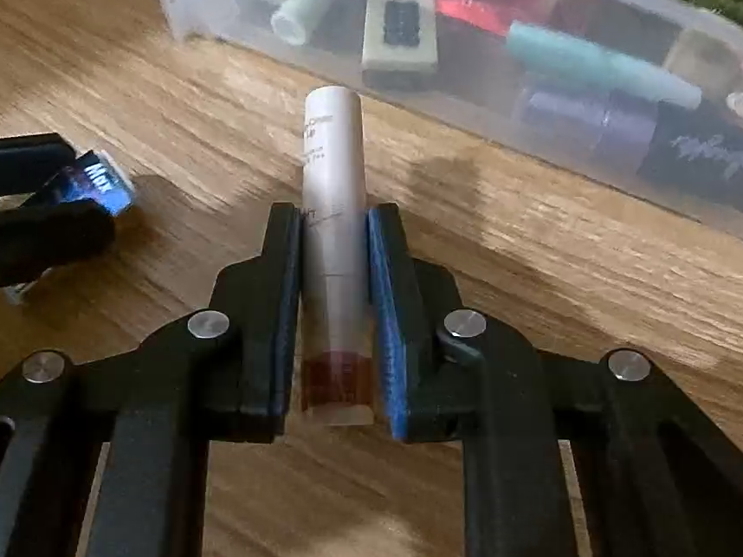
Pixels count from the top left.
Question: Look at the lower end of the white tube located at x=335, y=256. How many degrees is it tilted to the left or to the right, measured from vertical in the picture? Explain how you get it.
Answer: Ends: lower x=334, y=424; upper x=336, y=86
Result: 0 degrees

